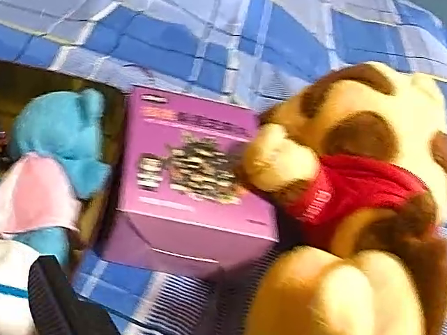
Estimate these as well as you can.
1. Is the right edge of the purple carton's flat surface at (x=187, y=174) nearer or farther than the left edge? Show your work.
Normal (right, down, forward): (0.34, -0.66, -0.67)
Result: farther
